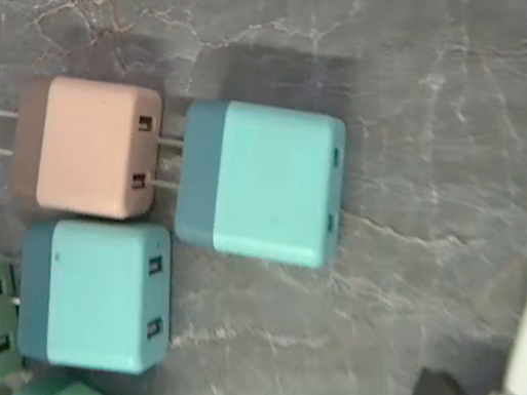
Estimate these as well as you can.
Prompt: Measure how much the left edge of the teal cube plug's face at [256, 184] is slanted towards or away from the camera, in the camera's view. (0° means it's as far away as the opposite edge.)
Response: away from the camera by 14°

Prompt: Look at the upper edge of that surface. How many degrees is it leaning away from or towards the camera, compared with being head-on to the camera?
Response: towards the camera by 2°

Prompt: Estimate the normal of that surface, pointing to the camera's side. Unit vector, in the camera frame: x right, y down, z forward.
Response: x=-0.24, y=0.05, z=-0.97

